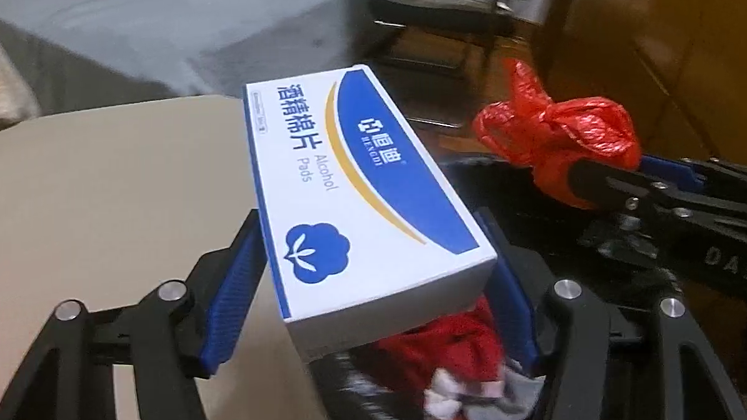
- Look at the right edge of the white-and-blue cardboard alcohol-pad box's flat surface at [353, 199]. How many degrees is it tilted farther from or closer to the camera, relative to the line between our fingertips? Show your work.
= Normal (right, down, forward): [0.03, -0.59, -0.80]
Line between the fingertips: [1.00, 0.00, 0.03]
Result: 1 degree farther from the camera
